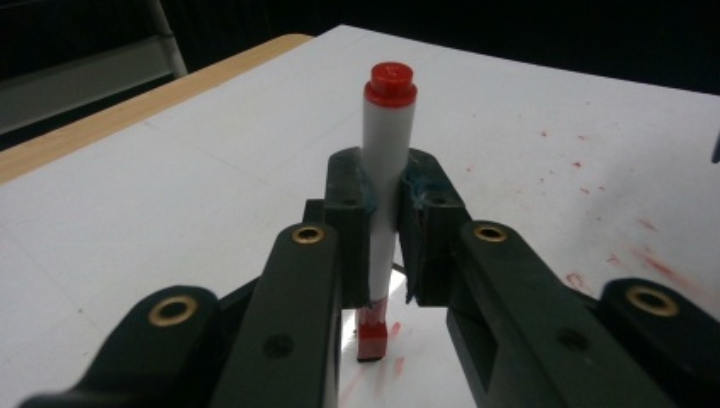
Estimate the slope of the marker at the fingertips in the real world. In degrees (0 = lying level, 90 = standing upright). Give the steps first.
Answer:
Ends: upper <393, 63>; lower <372, 362>
Axis, lower to upper (right, down, forward): (0.03, -0.86, -0.51)
Up: (-0.04, -0.74, -0.68)
Result: 78 degrees.
